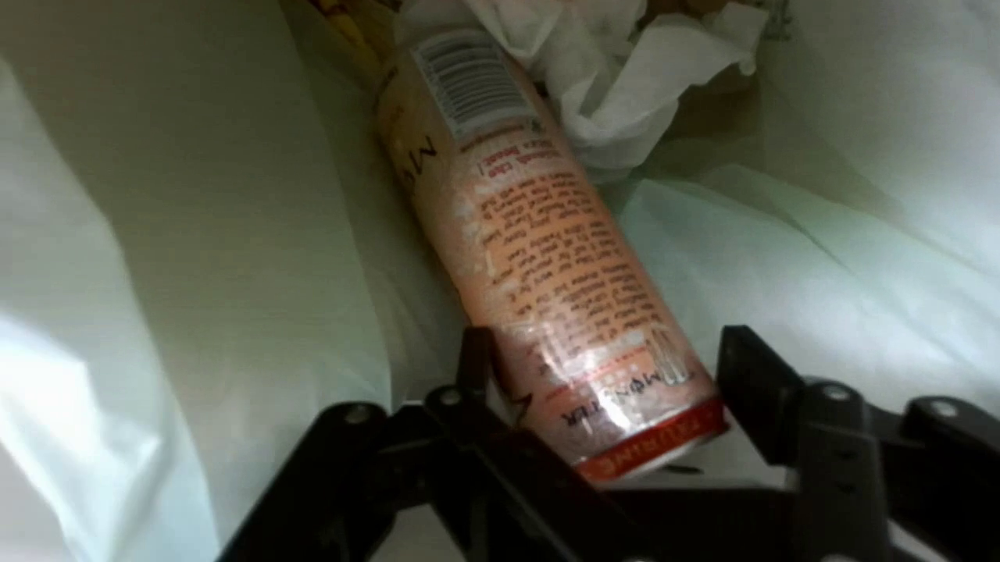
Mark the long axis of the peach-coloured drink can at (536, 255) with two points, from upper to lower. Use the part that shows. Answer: (423, 35) and (648, 470)
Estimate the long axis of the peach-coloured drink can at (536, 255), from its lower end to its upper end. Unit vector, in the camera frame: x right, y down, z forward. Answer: x=-0.41, y=-0.85, z=0.33
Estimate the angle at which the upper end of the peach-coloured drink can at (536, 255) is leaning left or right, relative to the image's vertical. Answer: 27 degrees left
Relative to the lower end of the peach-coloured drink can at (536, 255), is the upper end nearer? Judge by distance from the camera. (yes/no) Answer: no
